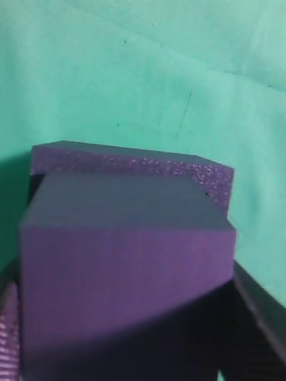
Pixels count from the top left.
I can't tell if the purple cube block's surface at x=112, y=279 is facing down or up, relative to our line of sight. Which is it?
down

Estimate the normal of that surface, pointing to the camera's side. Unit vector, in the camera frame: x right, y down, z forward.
[0.14, 0.29, -0.95]

